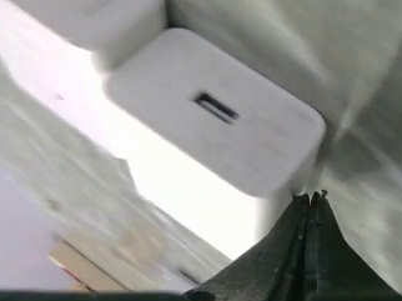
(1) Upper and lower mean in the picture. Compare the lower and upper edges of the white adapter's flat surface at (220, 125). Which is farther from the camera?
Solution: upper
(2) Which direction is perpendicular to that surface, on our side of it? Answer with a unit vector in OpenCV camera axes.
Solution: [-0.04, -0.49, -0.87]
